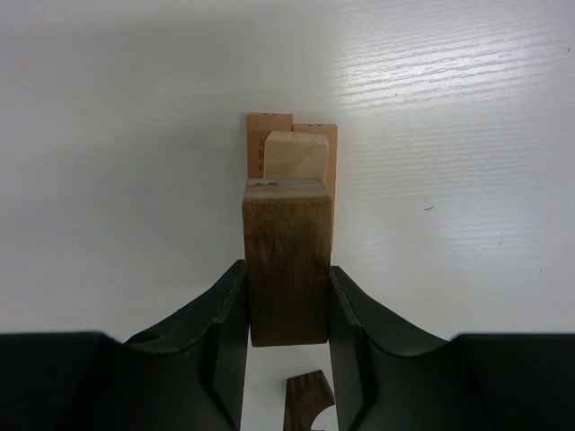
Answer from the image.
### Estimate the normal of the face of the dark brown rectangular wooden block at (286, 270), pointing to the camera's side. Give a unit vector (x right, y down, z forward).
(0.00, 0.34, -0.94)

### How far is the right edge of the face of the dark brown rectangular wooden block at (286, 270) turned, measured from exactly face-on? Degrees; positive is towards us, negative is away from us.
0

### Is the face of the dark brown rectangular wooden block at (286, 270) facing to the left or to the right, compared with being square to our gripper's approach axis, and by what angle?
1 deg right

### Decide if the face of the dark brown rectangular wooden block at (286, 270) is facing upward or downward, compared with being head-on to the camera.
Down

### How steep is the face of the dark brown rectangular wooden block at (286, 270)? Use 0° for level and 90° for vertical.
4 deg

